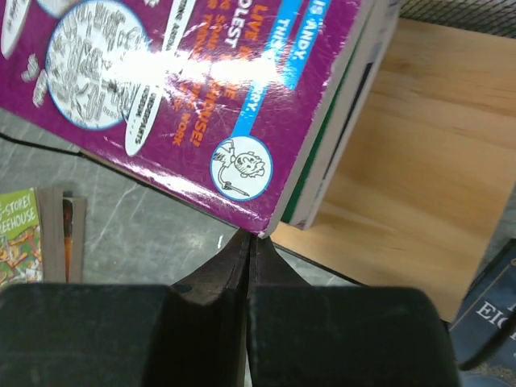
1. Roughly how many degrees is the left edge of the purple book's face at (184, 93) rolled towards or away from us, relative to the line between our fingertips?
away by 17 degrees
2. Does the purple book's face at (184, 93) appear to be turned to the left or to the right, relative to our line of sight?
left
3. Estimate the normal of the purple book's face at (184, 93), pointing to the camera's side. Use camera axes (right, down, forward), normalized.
x=-0.32, y=0.07, z=-0.94
